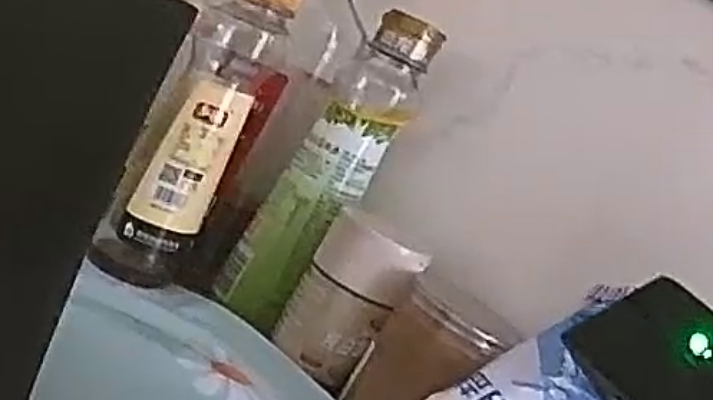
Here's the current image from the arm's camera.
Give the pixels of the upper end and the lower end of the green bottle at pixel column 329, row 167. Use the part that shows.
column 425, row 22 and column 236, row 318
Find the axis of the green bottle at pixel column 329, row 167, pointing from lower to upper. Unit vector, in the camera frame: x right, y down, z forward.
(0.52, -0.85, -0.01)
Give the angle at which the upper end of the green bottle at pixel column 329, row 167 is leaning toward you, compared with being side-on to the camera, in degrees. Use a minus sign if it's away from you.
0
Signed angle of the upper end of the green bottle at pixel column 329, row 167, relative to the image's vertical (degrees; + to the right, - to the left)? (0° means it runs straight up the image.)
33
